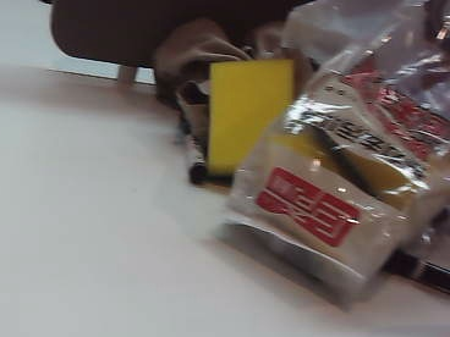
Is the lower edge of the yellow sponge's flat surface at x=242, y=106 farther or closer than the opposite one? closer
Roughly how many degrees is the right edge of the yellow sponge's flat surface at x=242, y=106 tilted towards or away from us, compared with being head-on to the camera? away by 4°
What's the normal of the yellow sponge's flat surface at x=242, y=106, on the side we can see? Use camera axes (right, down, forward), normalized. [0.04, -0.43, -0.90]
